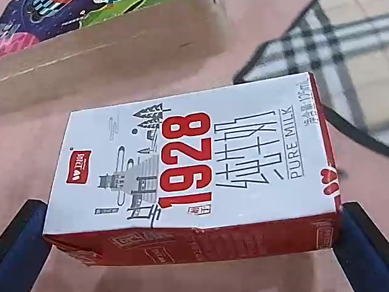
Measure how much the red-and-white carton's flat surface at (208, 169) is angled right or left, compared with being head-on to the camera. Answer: 16 degrees left.
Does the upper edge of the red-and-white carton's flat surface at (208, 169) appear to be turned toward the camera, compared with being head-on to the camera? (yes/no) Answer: No.
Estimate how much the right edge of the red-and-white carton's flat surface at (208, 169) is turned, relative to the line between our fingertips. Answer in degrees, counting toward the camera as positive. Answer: 17
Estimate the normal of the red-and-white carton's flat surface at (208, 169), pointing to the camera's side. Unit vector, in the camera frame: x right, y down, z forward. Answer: [-0.28, -0.51, -0.82]
